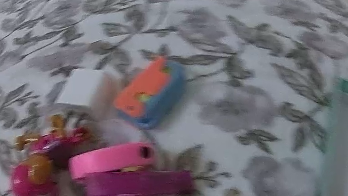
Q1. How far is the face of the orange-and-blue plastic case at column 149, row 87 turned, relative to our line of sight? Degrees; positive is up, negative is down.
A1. 40

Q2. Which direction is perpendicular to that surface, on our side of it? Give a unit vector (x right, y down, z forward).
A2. [-0.02, -0.61, -0.79]

